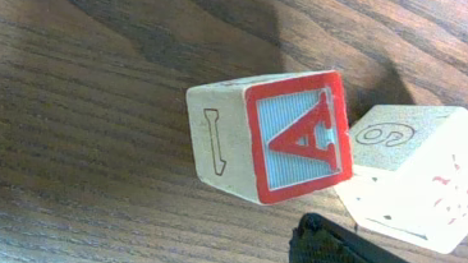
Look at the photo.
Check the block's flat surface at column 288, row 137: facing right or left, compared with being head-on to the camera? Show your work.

Normal (right, down, forward): (0.52, 0.08, -0.85)
Result: Right.

